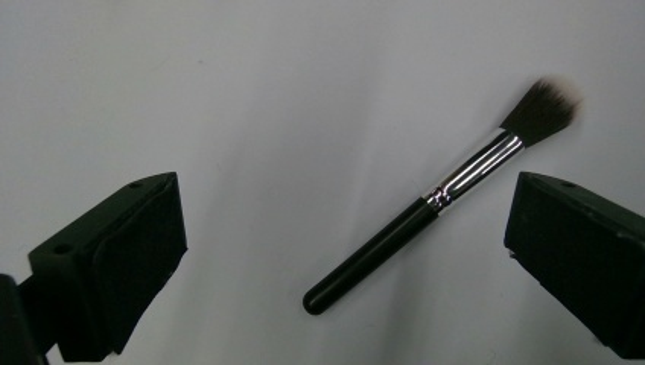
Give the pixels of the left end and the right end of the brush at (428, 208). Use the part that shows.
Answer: (306, 309) and (573, 88)
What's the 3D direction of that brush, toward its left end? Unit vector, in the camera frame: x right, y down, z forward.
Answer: [-0.76, 0.65, 0.07]
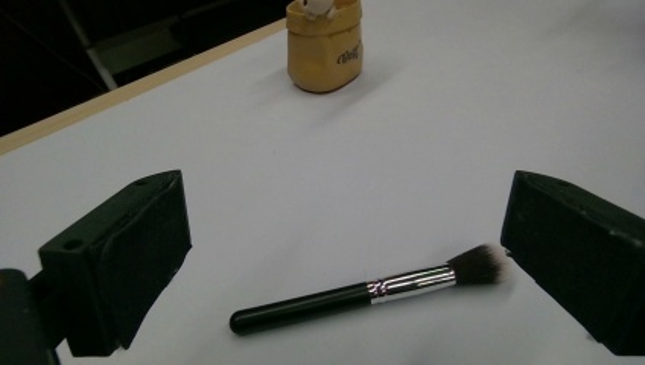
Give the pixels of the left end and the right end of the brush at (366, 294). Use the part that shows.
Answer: (230, 326) and (506, 260)
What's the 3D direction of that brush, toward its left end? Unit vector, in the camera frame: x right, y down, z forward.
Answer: [-0.98, 0.21, -0.06]
